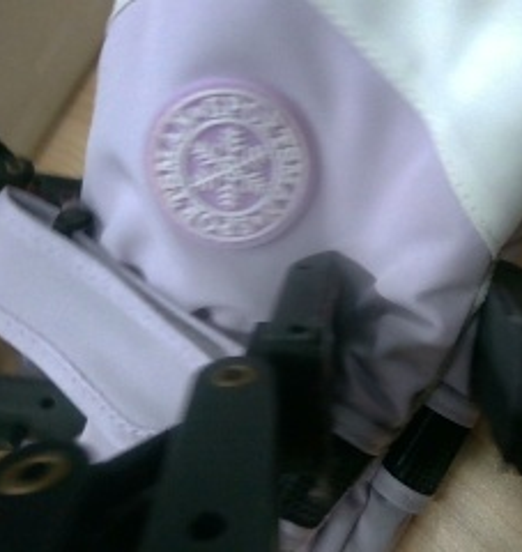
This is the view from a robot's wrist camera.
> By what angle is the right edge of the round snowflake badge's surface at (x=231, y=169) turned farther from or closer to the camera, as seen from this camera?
19° closer.
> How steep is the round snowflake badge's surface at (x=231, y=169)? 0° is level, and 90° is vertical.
41°.
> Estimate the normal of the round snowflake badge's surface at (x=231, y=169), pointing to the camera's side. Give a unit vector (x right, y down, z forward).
(-0.27, 0.25, -0.93)
